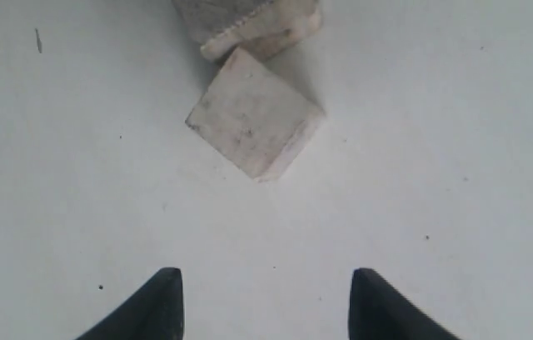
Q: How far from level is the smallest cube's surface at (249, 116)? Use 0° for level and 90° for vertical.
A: 2 degrees
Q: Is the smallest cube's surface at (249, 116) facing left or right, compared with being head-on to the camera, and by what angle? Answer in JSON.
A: {"direction": "left", "degrees": 14}
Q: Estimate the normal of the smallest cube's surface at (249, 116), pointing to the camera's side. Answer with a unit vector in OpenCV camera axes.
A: x=-0.20, y=-0.01, z=-0.98
